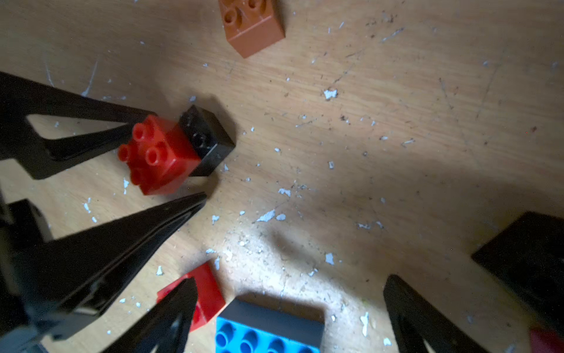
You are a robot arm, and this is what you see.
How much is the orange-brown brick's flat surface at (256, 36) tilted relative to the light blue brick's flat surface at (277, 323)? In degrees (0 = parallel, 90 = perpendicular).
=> 17°
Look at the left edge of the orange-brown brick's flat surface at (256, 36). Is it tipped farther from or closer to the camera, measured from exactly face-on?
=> Closer
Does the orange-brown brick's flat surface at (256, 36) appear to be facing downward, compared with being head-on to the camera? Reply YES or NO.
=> YES
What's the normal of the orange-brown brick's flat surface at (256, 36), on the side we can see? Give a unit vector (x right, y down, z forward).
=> (0.22, 0.97, -0.10)
